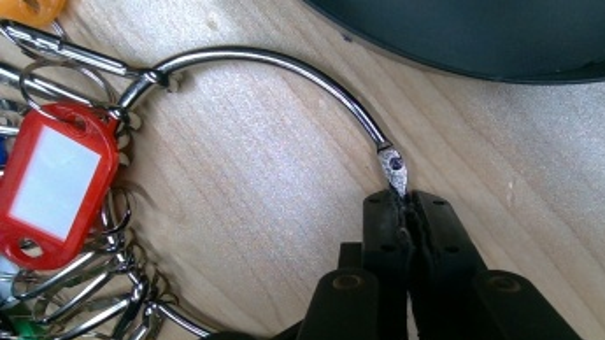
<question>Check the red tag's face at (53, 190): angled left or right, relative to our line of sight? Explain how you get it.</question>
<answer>Normal (right, down, forward): [-0.14, 0.22, -0.97]
Result: Left</answer>
